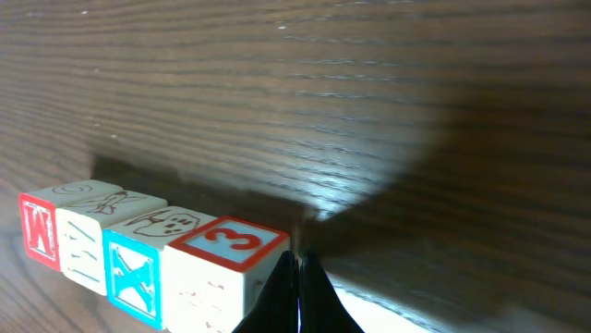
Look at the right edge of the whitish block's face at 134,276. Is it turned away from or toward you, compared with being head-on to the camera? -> Toward
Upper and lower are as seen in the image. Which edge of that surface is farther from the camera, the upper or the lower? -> Lower
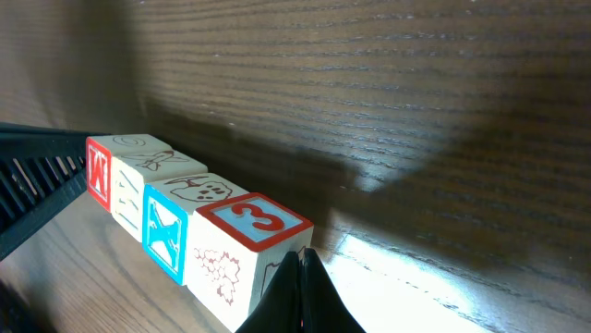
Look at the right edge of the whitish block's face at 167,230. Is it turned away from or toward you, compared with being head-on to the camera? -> Toward
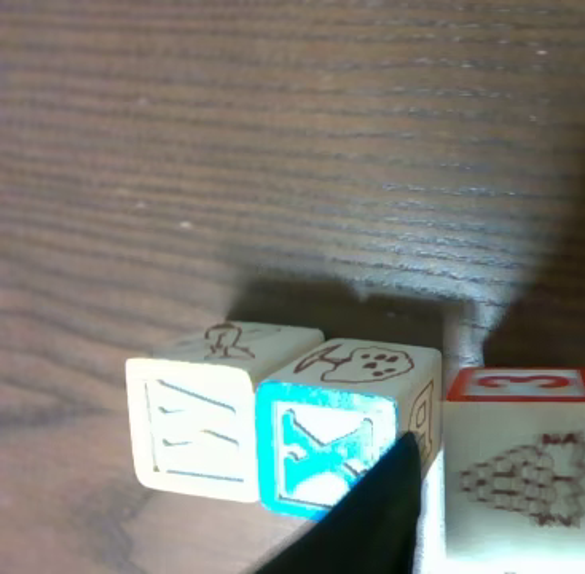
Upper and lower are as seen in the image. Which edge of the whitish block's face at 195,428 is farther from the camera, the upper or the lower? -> Lower
